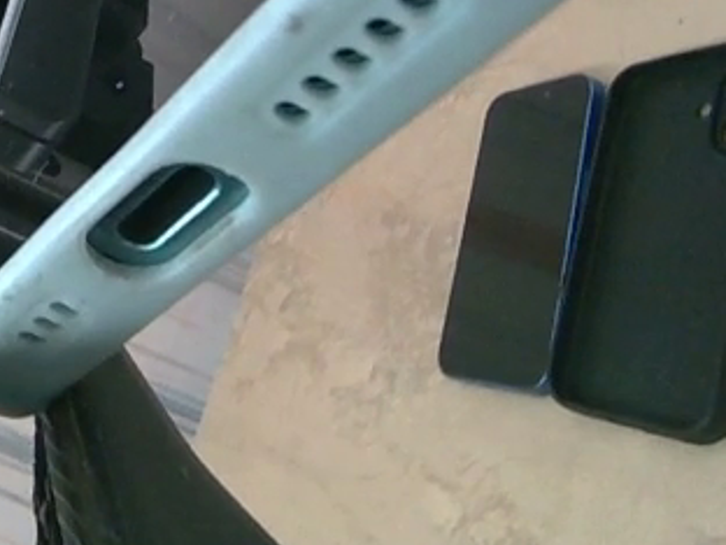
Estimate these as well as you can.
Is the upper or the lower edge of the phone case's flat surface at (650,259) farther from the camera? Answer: the upper edge
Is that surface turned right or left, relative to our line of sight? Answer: left
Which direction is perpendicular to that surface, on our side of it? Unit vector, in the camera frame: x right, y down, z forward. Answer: [-0.80, -0.33, -0.50]
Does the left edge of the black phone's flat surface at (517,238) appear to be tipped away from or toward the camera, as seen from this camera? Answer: away from the camera
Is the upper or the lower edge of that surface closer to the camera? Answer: the lower edge
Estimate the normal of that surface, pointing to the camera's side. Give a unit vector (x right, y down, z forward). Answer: [-0.81, -0.31, -0.49]
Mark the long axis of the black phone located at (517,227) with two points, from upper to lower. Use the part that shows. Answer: (549,69) and (485,388)
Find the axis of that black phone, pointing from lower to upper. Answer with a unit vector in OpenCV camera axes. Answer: [0.27, -0.95, 0.16]
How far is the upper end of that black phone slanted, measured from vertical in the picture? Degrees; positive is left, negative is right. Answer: -11
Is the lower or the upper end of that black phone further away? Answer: the upper end
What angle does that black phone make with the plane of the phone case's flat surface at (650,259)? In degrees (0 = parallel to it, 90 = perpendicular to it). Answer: 1 degree
